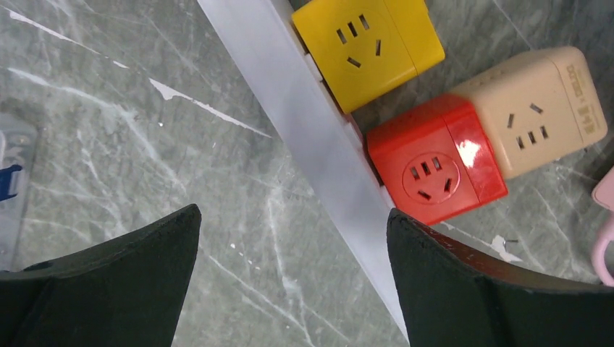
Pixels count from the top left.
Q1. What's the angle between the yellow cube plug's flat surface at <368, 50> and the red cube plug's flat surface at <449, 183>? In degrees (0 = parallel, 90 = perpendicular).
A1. 4 deg.

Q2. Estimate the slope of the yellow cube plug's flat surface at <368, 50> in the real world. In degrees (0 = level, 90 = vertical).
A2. 1 deg.

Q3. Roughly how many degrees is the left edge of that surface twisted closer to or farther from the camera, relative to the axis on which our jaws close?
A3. Farther by 5 deg.

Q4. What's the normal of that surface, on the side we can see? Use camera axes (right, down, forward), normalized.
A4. [-0.09, 0.30, -0.95]

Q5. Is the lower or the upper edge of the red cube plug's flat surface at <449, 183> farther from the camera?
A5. Lower.

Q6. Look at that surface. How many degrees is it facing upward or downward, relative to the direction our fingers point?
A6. Up by 34 deg.

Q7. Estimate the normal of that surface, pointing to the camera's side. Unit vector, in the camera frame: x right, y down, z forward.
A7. [-0.16, 0.28, -0.95]

